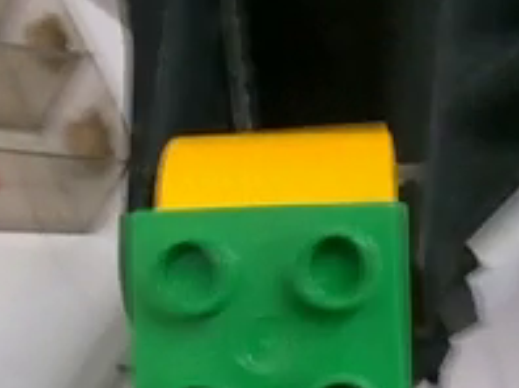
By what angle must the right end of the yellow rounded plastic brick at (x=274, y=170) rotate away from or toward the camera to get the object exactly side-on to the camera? Turn it 4° toward the camera.
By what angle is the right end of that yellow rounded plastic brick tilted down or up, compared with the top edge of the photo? 5° up.
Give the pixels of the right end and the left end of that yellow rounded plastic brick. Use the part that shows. (x=395, y=159) and (x=153, y=181)
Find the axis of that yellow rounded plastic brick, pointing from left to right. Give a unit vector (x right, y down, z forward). [0.99, -0.10, 0.06]
